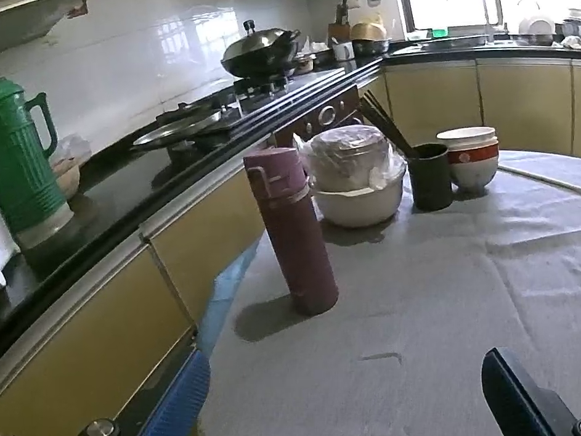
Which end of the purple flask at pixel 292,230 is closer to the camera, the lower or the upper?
Upper.
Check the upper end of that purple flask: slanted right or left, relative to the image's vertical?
Left.
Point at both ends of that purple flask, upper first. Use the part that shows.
265,147 and 322,312
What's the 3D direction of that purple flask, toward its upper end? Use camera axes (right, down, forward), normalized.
x=-0.29, y=-0.84, z=-0.45
